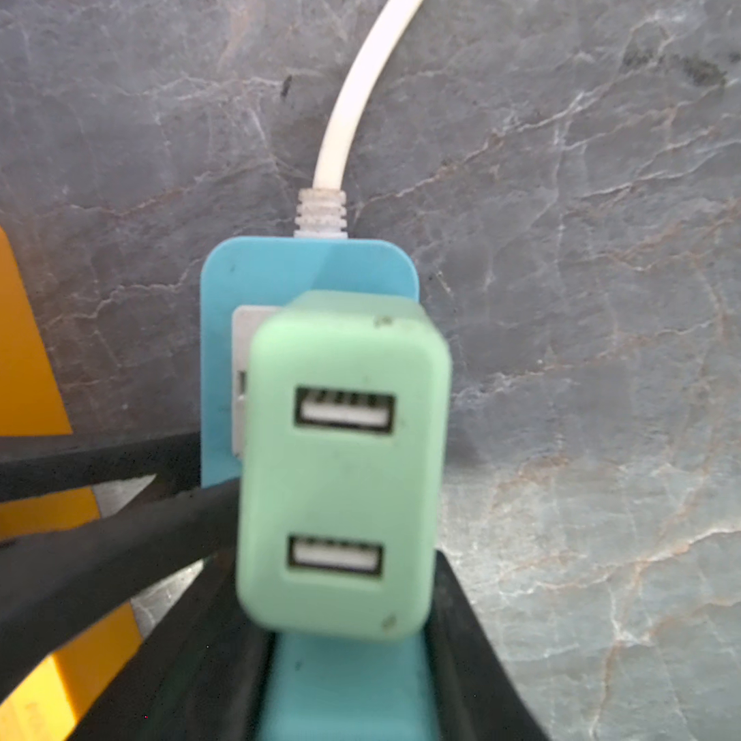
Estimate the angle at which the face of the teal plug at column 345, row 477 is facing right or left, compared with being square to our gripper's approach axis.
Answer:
left by 5°
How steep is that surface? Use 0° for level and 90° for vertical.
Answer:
1°
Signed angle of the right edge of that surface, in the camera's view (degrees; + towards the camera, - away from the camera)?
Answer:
4
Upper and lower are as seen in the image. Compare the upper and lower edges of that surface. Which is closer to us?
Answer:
the upper edge
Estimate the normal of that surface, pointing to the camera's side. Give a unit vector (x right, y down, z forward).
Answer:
x=-0.02, y=0.21, z=-0.98
